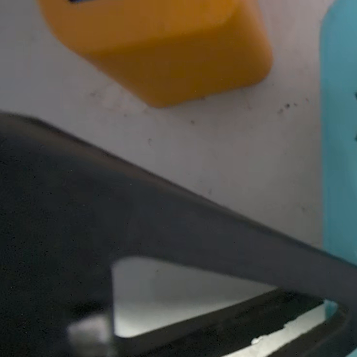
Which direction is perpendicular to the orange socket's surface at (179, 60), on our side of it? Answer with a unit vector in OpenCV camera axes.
x=0.20, y=0.92, z=-0.33
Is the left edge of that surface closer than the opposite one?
Yes.
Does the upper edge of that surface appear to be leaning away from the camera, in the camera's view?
No.
